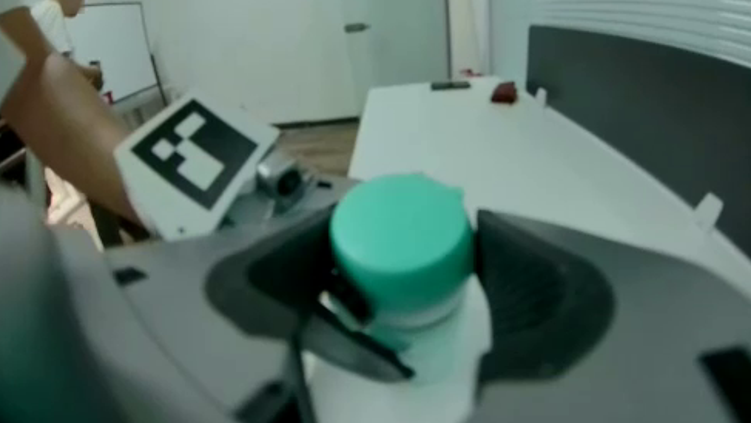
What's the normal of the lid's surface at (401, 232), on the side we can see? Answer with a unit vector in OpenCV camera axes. x=-0.10, y=-0.52, z=-0.85
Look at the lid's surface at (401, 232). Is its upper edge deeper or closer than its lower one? deeper
